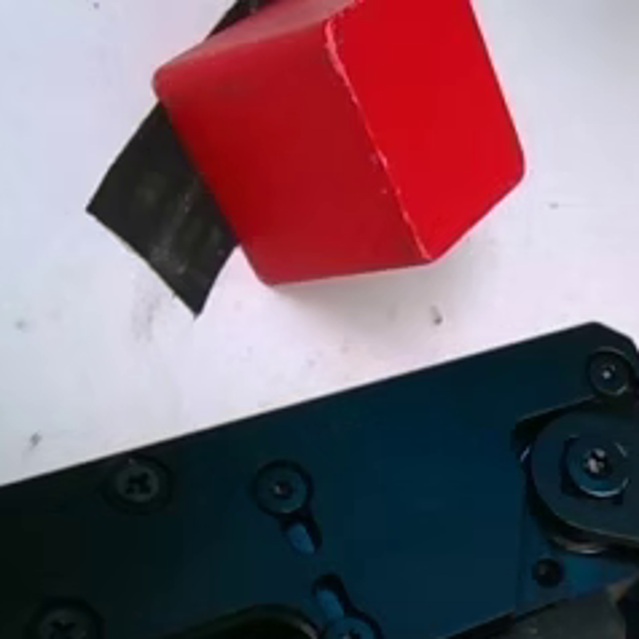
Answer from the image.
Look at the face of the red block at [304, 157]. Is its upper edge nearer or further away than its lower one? Nearer
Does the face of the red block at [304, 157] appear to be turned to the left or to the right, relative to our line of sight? Left
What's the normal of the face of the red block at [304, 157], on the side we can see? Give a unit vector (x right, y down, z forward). [-0.54, 0.53, -0.66]
